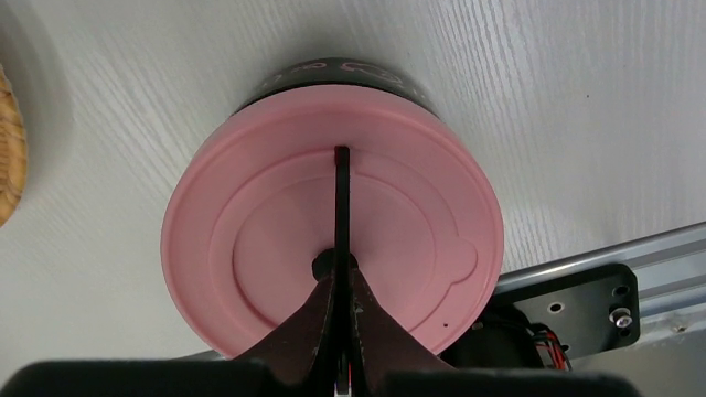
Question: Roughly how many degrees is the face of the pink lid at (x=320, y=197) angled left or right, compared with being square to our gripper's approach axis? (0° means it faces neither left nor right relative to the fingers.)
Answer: 0 deg.

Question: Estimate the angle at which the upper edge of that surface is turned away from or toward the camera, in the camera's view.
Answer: 26 deg toward.

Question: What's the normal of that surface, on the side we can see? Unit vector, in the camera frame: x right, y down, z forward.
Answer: [0.00, 0.43, -0.90]

